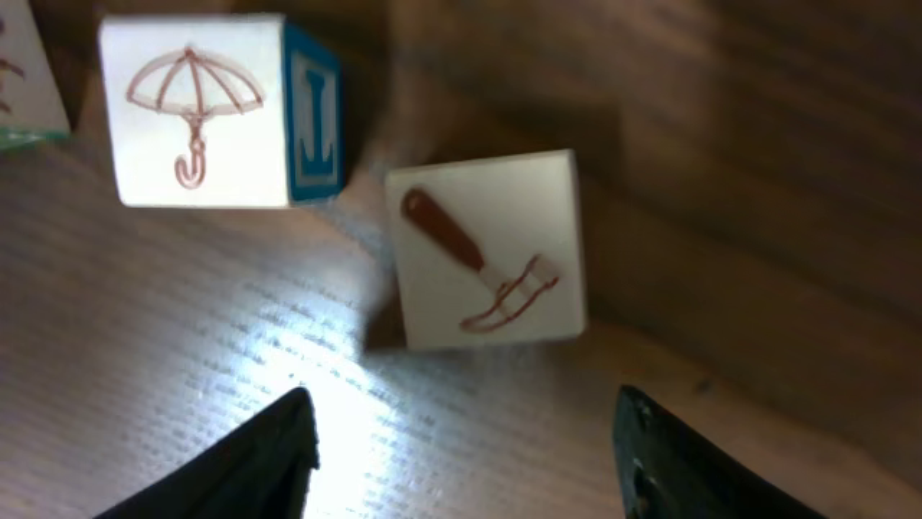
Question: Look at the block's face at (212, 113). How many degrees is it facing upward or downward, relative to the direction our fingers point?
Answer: Upward by 14 degrees

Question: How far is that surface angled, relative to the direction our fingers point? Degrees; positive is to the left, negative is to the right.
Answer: 2

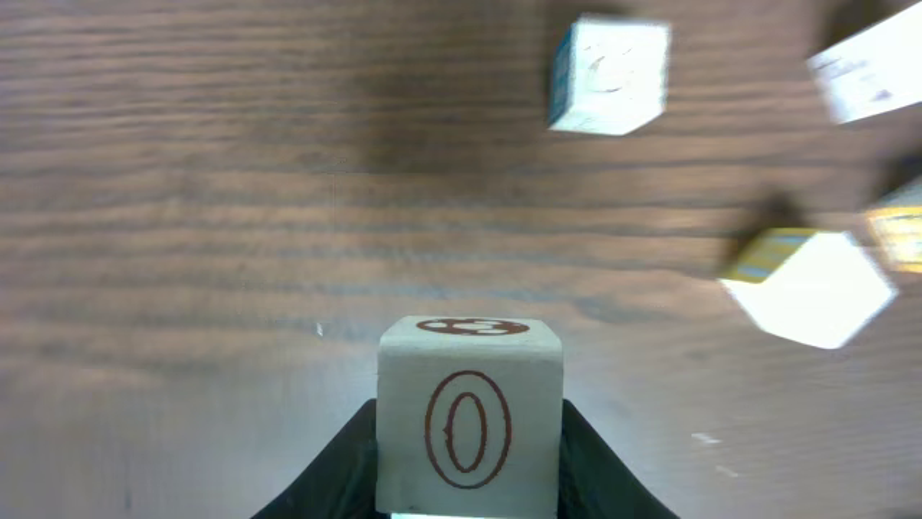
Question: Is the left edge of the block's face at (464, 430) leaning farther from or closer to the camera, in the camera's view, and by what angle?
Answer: 0 degrees

